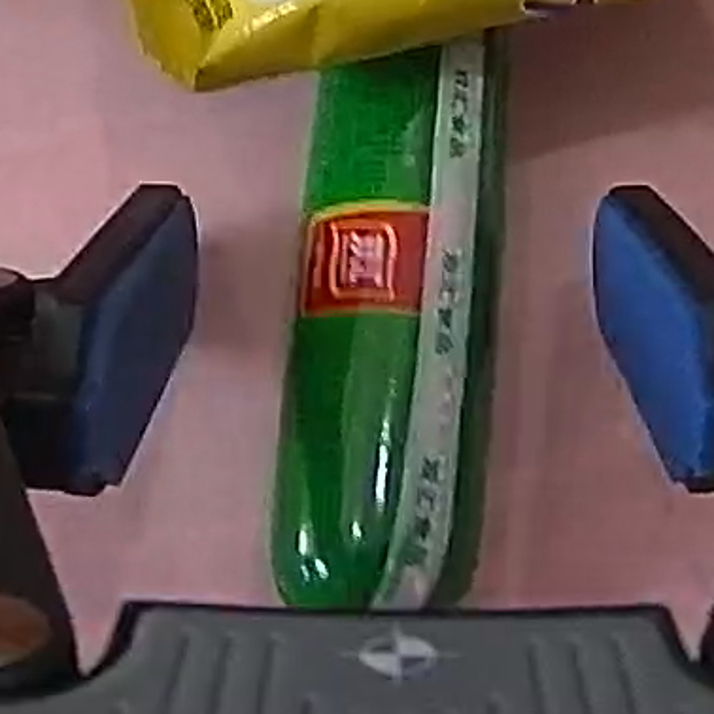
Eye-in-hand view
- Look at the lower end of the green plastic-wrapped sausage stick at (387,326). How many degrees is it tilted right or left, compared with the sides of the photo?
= 5 deg left
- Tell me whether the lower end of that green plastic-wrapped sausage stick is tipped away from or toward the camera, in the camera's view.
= Toward the camera
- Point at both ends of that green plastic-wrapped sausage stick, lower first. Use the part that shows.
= (359,616) and (415,35)
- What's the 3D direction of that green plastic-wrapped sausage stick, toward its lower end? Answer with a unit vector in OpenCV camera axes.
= x=-0.10, y=0.93, z=-0.36
